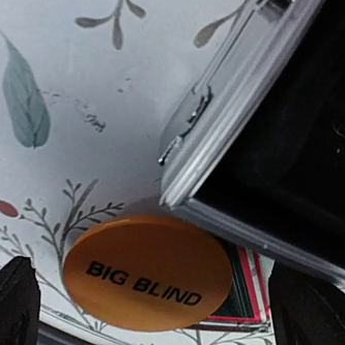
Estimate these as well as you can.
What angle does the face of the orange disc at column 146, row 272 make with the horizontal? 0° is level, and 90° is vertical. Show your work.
Normal (right, down, forward): [0.05, 0.46, -0.89]
Up: [0.04, 0.50, -0.86]
Result: 3°
